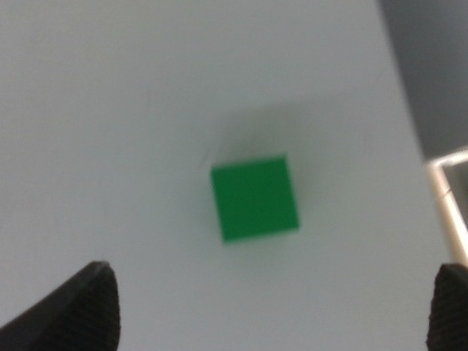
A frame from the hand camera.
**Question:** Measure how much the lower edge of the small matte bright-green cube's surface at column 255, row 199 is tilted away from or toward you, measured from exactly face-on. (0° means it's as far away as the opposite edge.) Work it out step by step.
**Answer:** Normal (right, down, forward): (0.04, -0.13, -0.99)
Result: 5° toward

